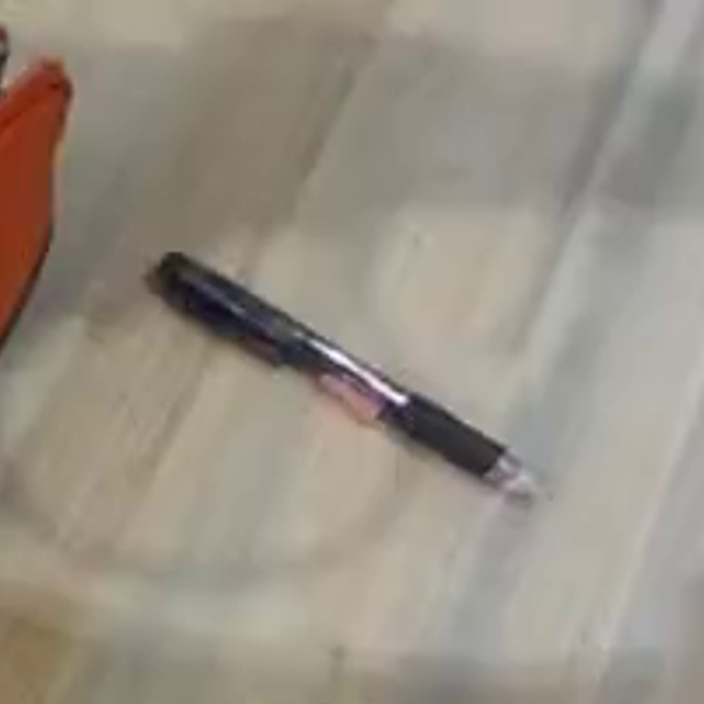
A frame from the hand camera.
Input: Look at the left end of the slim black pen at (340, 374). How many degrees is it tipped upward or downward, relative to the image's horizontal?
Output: 30 deg upward
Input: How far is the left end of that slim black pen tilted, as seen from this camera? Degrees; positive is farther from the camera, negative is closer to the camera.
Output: 0
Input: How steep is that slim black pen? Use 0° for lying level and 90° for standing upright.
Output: 0 deg
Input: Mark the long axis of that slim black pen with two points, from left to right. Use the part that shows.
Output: (157, 267) and (541, 491)
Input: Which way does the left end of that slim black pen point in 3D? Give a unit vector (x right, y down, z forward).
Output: (-0.83, -0.56, 0.00)
